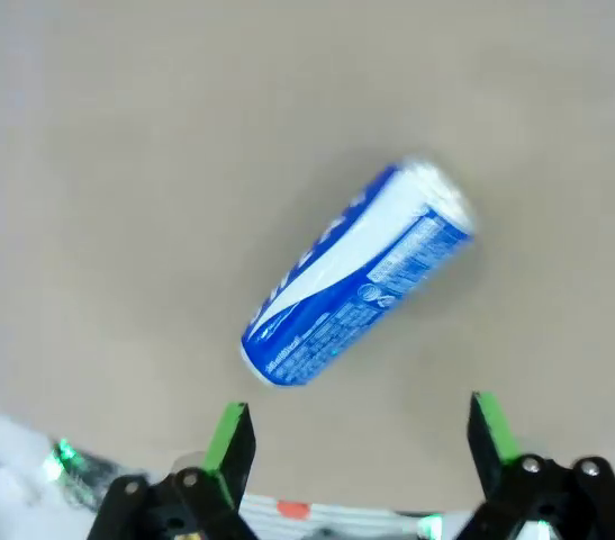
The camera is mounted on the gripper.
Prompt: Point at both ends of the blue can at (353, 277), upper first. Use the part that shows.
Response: (449, 179) and (256, 374)

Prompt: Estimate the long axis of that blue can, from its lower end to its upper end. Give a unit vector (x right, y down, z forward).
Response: x=0.59, y=-0.66, z=-0.47

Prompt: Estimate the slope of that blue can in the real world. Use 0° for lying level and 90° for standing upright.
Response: 1°

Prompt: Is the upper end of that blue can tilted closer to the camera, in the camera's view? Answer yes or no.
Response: yes

